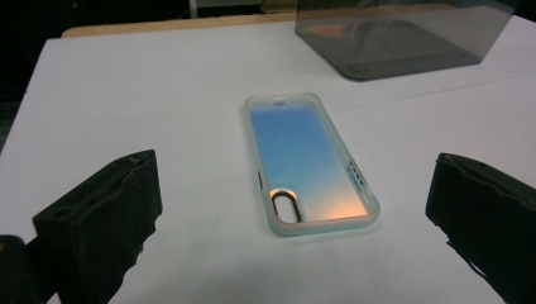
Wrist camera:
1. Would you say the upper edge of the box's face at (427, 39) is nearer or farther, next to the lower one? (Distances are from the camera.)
nearer
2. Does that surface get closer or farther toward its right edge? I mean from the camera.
farther
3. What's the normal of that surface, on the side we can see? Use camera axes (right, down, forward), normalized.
[0.35, 0.68, -0.65]
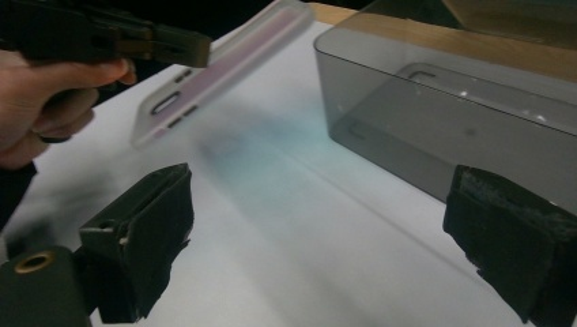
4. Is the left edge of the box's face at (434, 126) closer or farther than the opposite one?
farther
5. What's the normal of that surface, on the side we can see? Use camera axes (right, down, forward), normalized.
[-0.72, 0.61, -0.33]
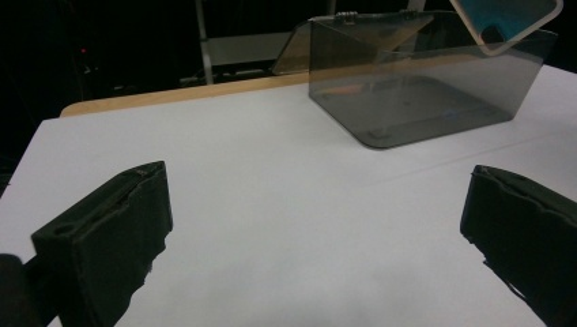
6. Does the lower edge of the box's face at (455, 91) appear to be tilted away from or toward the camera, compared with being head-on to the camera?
away
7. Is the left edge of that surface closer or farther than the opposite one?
closer
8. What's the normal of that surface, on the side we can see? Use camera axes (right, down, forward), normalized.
[0.37, 0.56, -0.74]
